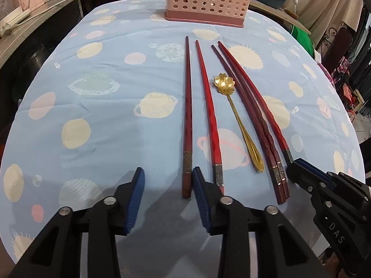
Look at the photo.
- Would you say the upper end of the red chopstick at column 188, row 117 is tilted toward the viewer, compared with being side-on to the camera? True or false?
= False.
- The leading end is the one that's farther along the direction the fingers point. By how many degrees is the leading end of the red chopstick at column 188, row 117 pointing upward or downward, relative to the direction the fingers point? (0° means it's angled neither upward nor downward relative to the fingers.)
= Up by 47°.
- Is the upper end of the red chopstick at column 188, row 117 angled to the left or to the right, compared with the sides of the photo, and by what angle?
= 0°.
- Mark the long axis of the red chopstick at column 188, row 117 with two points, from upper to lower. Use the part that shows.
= column 186, row 36 and column 185, row 198
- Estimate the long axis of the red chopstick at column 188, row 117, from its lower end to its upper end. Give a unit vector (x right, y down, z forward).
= x=0.02, y=-0.91, z=0.42
